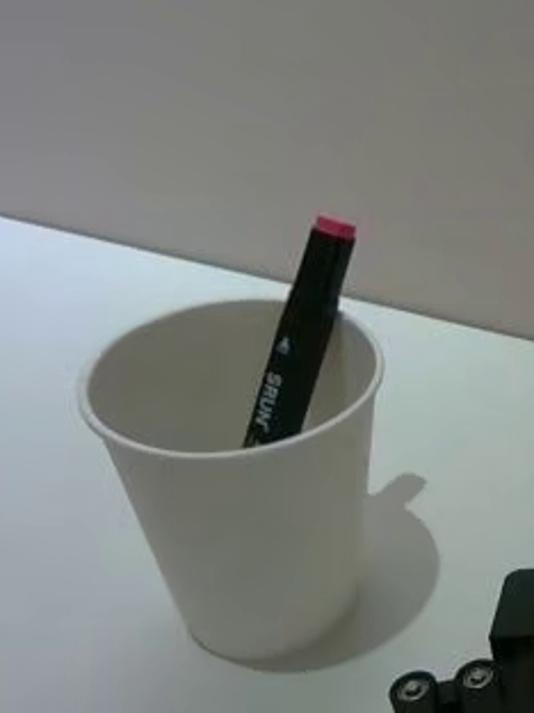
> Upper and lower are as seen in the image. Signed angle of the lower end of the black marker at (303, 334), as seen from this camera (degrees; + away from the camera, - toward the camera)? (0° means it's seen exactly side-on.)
7
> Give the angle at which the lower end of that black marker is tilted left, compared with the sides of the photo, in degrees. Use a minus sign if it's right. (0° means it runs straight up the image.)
16
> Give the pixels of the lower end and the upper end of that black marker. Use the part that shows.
(270, 451) and (335, 220)
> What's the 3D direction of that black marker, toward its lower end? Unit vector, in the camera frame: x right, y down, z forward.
(-0.24, 0.96, 0.15)
